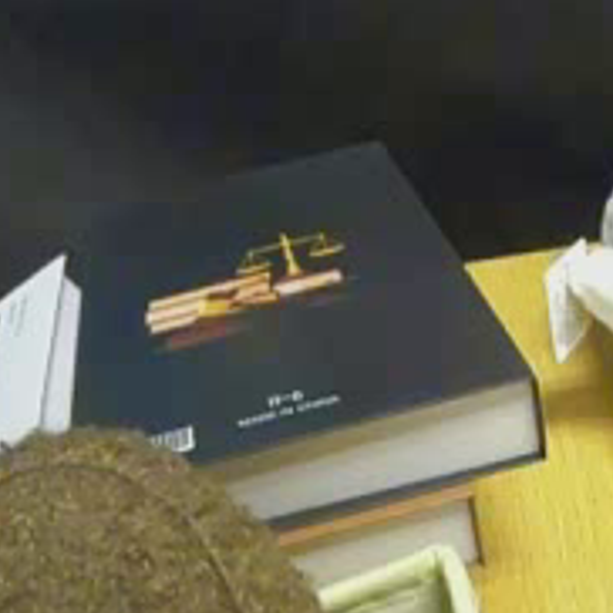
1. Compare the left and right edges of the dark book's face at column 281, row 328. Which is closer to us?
The right edge
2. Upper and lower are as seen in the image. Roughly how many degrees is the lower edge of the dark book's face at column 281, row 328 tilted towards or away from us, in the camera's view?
Towards us by 59 degrees
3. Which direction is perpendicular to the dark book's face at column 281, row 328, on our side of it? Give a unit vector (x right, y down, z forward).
[-0.22, -0.84, -0.49]
